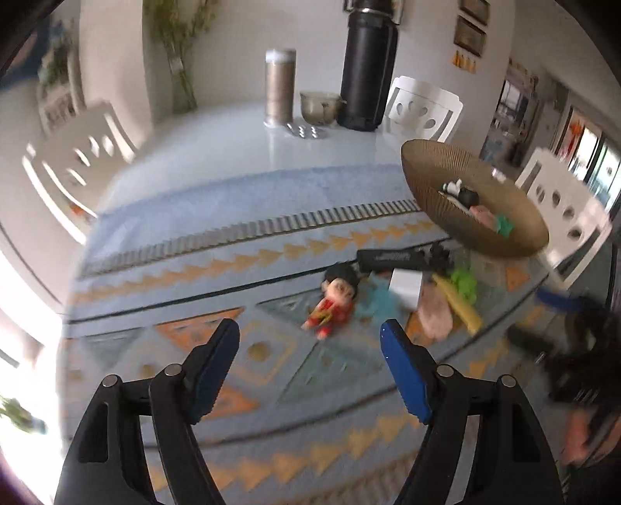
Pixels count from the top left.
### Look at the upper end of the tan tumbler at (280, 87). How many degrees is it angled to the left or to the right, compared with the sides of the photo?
4° right

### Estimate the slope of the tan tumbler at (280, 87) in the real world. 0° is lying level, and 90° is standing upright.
88°

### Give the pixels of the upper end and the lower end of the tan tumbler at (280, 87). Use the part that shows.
(282, 49) and (278, 127)

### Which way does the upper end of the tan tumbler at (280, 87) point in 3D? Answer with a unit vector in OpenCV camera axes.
x=0.10, y=-0.68, z=-0.73

